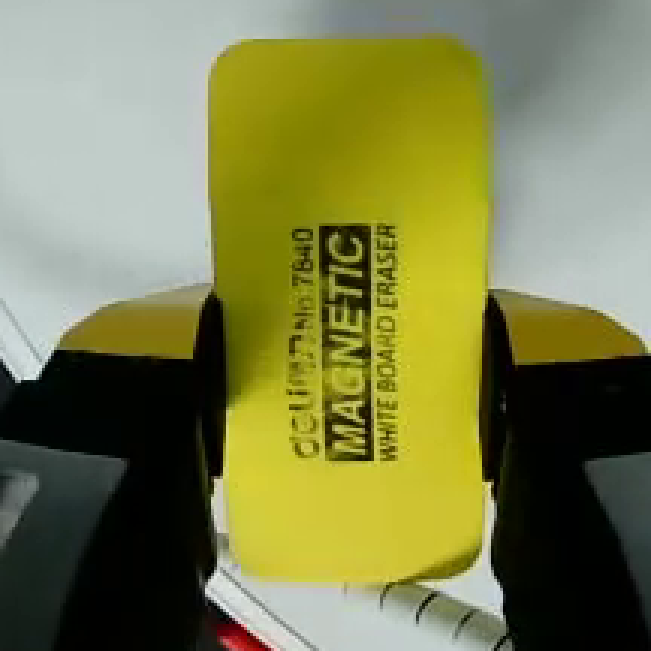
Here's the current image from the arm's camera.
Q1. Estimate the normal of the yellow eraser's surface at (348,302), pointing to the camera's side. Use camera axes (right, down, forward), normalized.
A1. (-0.05, 0.24, -0.97)

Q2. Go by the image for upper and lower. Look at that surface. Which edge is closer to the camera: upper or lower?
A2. Upper

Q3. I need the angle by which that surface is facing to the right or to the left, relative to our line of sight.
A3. 1° left

